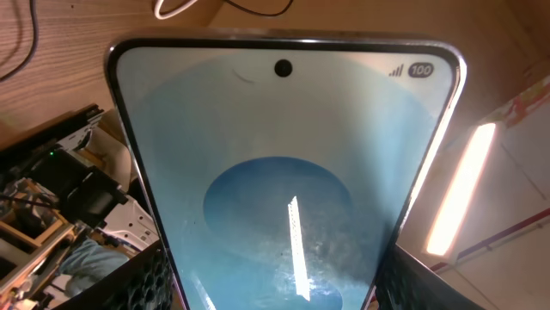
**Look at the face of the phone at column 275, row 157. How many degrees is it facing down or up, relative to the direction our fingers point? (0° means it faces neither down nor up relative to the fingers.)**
5 degrees down.

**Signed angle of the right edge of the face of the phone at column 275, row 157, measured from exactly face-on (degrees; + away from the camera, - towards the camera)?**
-1

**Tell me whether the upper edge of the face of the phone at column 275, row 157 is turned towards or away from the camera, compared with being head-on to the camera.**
Towards the camera.

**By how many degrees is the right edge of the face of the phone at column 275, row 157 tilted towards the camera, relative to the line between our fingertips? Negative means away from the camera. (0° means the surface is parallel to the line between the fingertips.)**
1

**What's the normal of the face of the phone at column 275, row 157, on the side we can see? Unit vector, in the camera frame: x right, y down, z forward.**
[-0.02, 0.51, -0.86]

